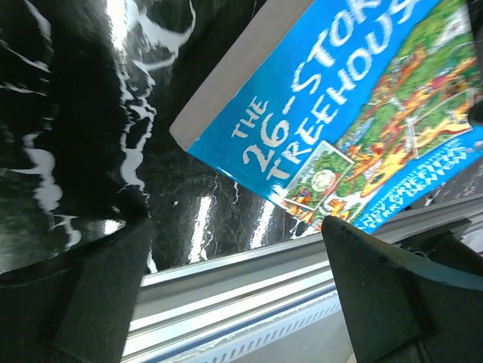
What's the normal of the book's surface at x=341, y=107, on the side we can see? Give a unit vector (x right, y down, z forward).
(0.42, 0.59, -0.69)
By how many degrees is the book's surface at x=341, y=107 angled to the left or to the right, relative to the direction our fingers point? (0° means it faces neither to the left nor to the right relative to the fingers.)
26° to the right
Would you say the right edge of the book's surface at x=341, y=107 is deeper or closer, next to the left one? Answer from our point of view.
deeper
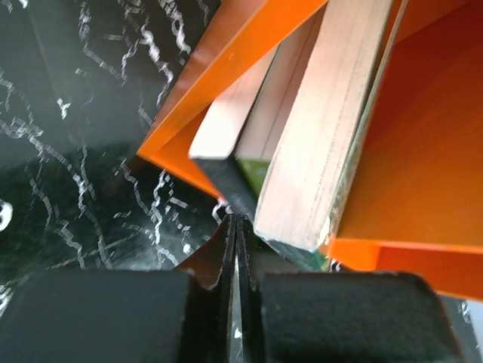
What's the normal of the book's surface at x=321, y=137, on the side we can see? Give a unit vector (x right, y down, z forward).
(-0.43, -0.31, -0.85)
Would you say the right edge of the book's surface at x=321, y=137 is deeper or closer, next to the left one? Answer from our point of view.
closer
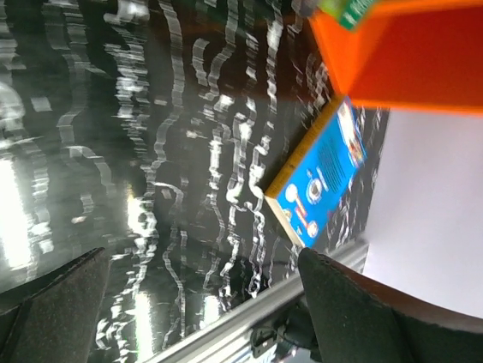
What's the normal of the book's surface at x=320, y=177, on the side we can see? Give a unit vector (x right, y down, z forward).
(0.70, 0.20, -0.68)
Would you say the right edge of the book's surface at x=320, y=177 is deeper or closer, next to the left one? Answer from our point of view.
deeper
